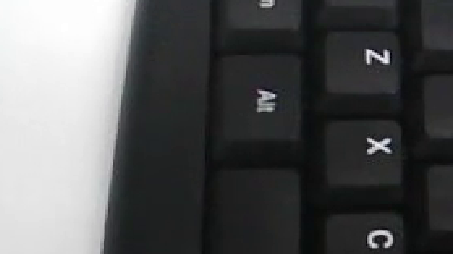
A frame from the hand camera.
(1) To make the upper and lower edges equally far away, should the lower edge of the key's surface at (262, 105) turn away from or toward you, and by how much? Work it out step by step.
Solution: Normal (right, down, forward): [-0.29, -0.43, -0.85]
Result: Turn it 28° away from me.
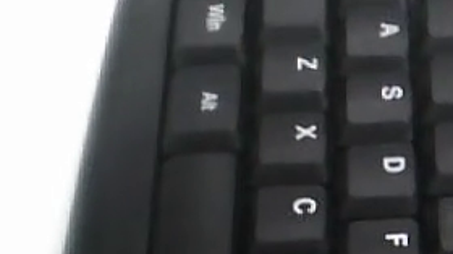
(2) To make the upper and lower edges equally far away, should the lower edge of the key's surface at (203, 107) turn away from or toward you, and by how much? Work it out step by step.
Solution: Normal (right, down, forward): [-0.33, -0.60, -0.73]
Result: Turn it 41° away from me.
